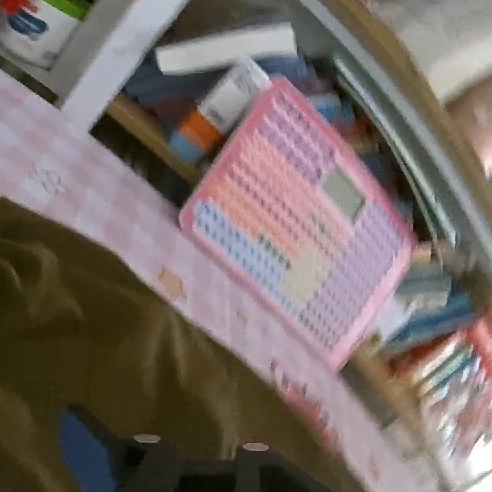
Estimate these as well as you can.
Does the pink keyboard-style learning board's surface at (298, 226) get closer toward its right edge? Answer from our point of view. No.
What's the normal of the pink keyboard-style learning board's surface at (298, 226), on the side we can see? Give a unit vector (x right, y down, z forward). [0.43, 0.18, -0.89]
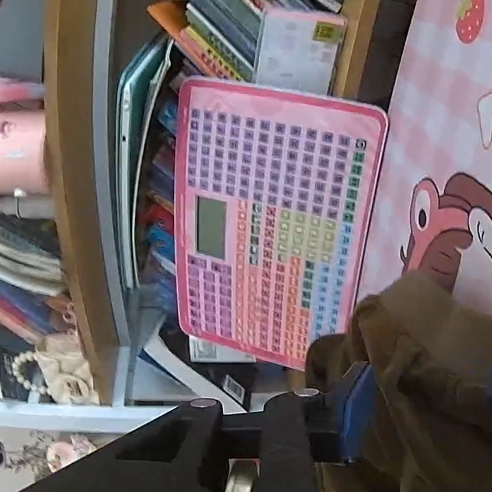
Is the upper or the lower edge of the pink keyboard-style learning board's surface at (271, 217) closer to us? The upper edge.
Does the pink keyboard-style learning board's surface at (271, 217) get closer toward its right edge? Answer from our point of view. Yes.
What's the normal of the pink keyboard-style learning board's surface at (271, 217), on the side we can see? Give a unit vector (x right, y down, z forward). [-0.41, 0.42, -0.81]
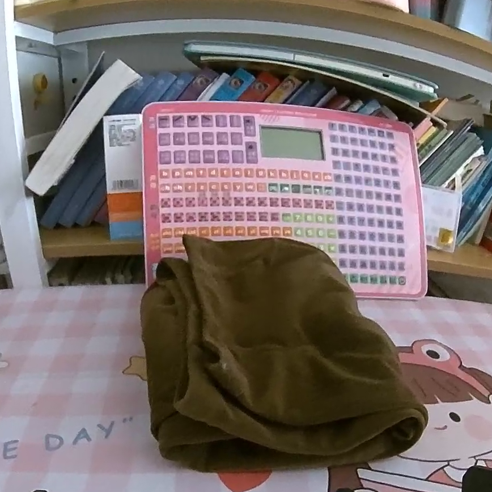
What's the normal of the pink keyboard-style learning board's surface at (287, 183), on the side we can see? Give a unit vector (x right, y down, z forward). [0.17, -0.12, -0.98]
